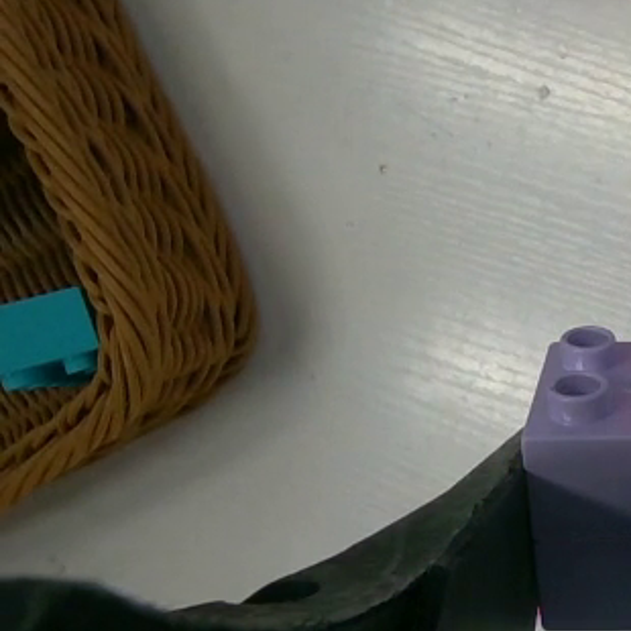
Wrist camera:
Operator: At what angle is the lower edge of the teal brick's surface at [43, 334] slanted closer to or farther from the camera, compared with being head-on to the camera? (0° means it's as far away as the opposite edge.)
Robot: 4° closer
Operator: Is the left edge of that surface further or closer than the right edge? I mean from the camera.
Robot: further
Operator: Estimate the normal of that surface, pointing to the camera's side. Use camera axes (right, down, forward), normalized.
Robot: [-0.08, -0.08, -0.99]
